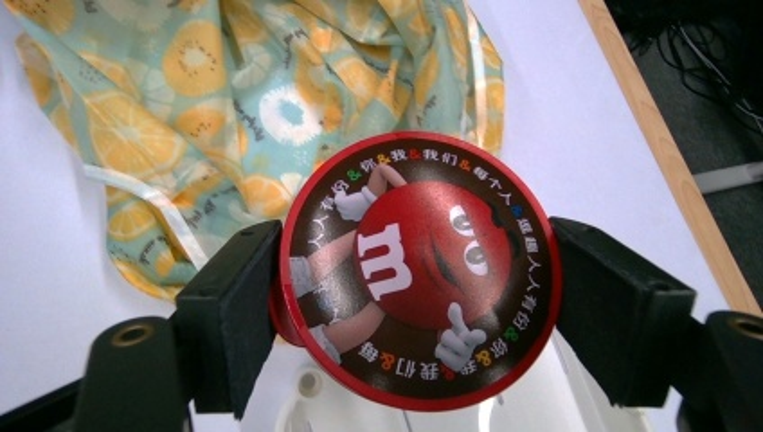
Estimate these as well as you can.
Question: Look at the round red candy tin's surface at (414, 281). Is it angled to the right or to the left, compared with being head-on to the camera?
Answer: To the right.

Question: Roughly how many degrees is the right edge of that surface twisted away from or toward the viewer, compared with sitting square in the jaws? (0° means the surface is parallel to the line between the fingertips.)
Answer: Away from the viewer by 5 degrees.

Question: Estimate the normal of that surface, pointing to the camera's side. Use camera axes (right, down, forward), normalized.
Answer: [0.09, -0.23, -0.97]

